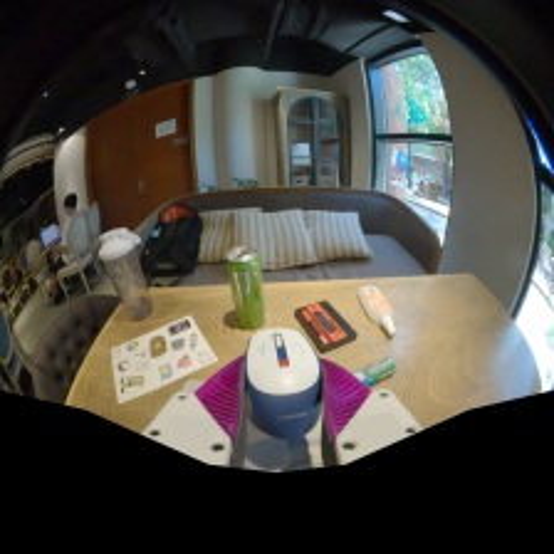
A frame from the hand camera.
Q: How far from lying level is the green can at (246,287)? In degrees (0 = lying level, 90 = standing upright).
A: 88°
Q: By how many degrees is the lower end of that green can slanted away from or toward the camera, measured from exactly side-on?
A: away by 32°
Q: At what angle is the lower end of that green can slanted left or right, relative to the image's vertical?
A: right by 8°
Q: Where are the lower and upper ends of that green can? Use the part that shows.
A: (252,328) and (241,247)
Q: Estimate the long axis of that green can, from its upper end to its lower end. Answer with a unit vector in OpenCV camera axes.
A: [0.05, 0.87, 0.49]
